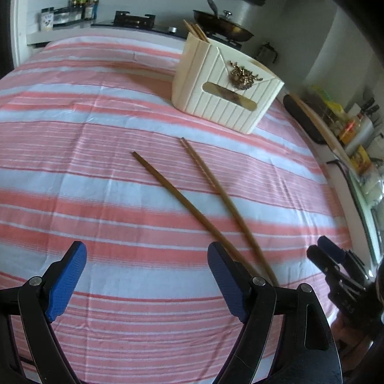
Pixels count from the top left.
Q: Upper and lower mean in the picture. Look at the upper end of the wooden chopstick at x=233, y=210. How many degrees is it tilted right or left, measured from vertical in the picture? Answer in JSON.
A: {"direction": "left", "degrees": 33}
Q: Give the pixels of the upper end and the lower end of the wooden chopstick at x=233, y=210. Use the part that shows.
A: x=180, y=138 and x=276, y=286
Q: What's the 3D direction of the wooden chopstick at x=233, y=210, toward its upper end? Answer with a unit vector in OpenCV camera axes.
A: (-0.53, -0.80, 0.29)
